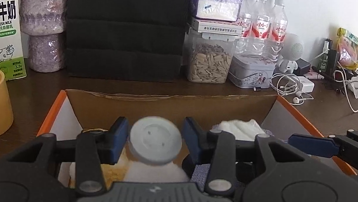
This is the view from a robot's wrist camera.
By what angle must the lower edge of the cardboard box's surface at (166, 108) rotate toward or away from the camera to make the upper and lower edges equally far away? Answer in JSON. {"turn": "toward", "degrees": 33}
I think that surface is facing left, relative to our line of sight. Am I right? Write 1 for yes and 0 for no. 0
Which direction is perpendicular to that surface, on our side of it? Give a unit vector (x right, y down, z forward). x=0.19, y=0.51, z=-0.84
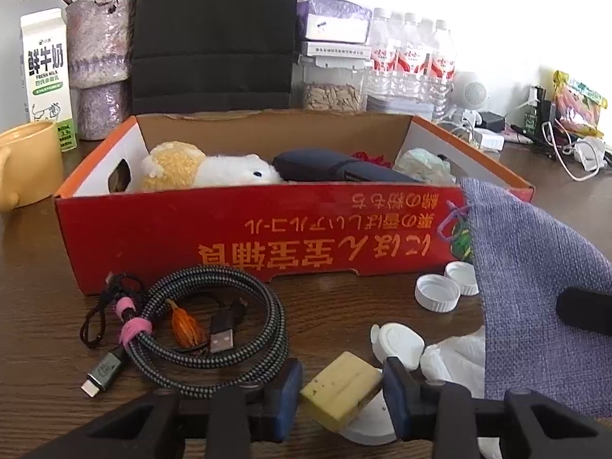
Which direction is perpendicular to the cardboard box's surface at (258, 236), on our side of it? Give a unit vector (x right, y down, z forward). x=0.18, y=0.52, z=-0.83
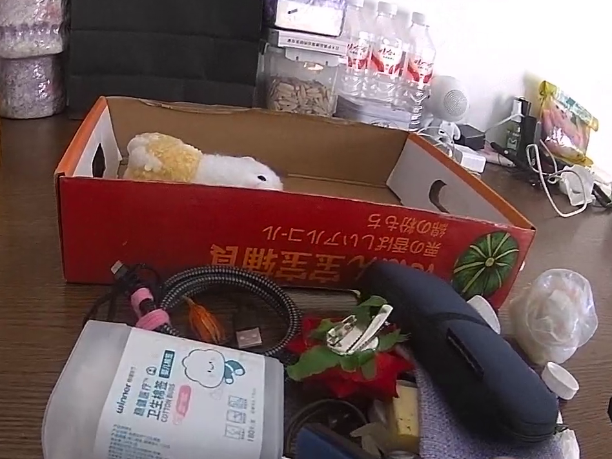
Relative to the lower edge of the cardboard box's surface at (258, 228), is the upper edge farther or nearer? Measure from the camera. nearer
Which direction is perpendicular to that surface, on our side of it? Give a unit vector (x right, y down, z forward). x=0.24, y=0.50, z=-0.83
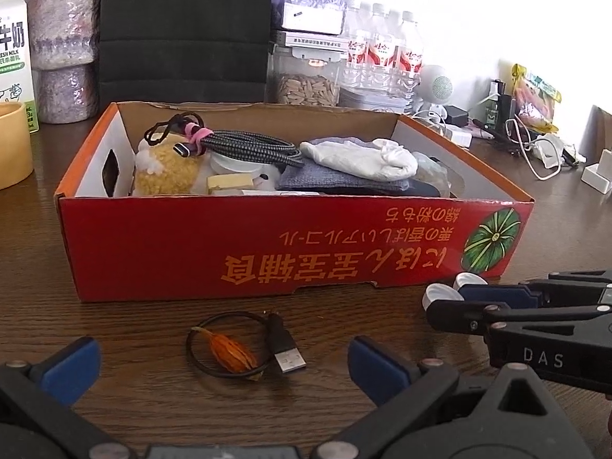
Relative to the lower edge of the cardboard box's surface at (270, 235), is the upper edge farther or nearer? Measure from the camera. nearer
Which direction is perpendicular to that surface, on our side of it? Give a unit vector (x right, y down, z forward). x=0.29, y=0.55, z=-0.78
